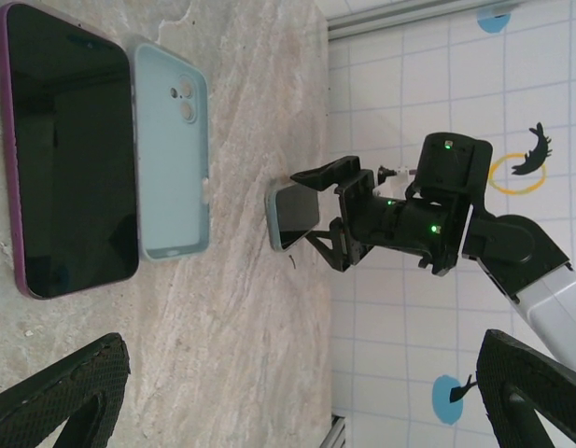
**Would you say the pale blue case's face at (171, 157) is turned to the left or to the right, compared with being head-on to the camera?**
to the right

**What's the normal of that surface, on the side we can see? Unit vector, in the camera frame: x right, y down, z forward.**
[0.90, -0.01, -0.43]

